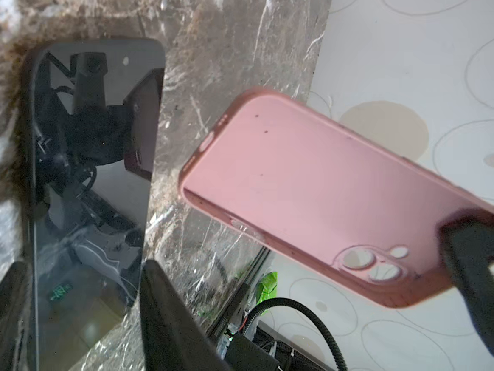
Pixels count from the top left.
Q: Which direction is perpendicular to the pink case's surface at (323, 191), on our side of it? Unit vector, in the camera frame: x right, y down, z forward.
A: x=0.23, y=0.61, z=-0.76
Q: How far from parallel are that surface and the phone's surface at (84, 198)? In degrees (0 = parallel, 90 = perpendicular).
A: 54°
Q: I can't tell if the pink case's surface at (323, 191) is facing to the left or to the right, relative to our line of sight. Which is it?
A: Right
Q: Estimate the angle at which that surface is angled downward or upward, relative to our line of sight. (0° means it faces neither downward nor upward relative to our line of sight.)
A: 41° down
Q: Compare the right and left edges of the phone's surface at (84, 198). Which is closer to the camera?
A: Left
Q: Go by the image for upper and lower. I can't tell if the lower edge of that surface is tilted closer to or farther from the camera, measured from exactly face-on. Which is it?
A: Farther
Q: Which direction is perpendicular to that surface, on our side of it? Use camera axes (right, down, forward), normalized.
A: x=0.91, y=0.34, z=-0.23
